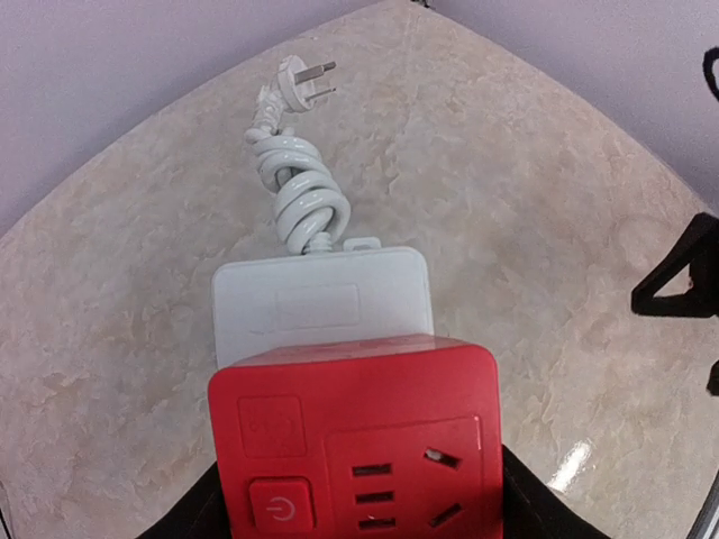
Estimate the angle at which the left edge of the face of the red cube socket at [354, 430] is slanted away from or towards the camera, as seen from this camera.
2 deg towards.
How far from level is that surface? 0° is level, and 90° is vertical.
19 deg.
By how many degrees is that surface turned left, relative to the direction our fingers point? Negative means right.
-4
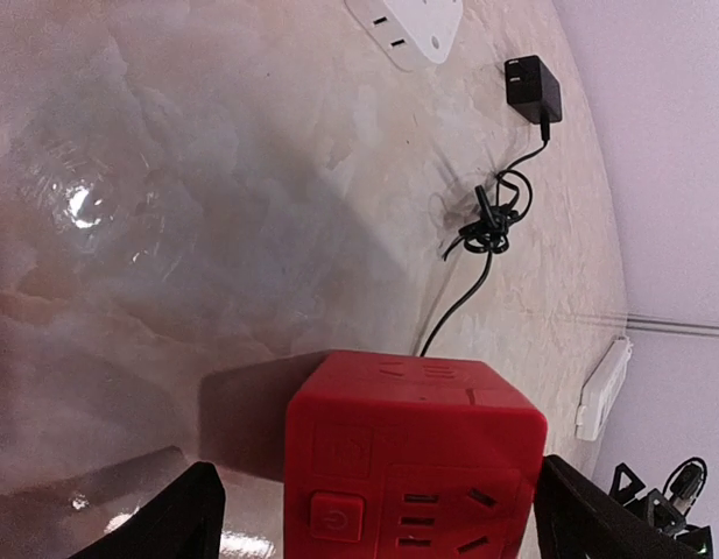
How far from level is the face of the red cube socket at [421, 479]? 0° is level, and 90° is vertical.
50 deg.
